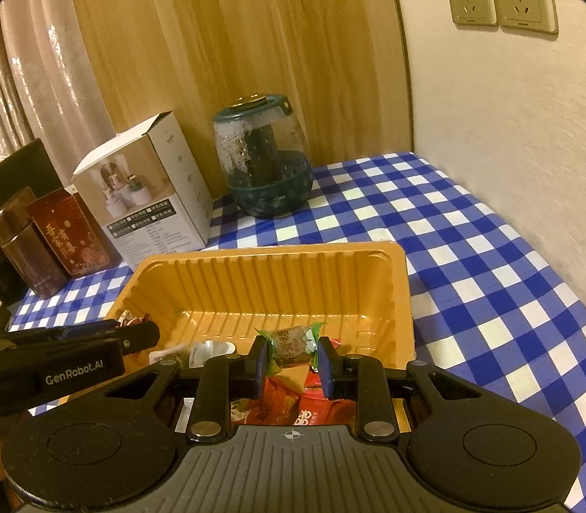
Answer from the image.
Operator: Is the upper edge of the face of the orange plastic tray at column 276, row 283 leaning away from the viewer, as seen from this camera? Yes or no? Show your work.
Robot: Normal (right, down, forward): (-0.24, 0.45, -0.86)
Result: No.
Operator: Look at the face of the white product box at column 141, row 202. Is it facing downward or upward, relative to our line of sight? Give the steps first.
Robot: Normal (right, down, forward): (0.13, 0.63, -0.77)
Result: Downward.
